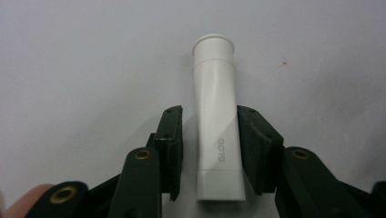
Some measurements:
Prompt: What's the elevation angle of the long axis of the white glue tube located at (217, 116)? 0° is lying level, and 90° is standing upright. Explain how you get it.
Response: Ends: upper (210, 34); lower (225, 200)
Axis, lower to upper (right, down, forward): (-0.03, -0.91, 0.40)
Up: (0.00, -0.47, -0.88)
Result: 4°

